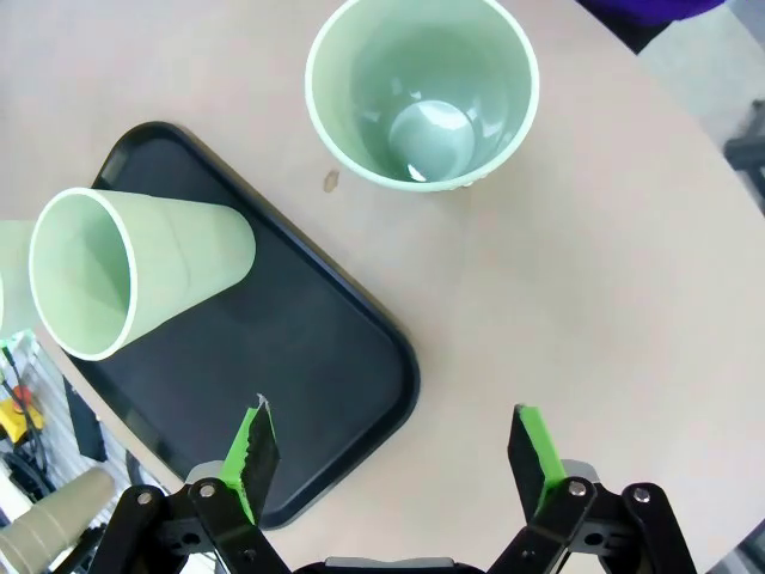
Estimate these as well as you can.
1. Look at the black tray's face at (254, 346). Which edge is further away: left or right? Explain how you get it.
Normal (right, down, forward): [-0.15, 0.16, -0.98]
Result: left
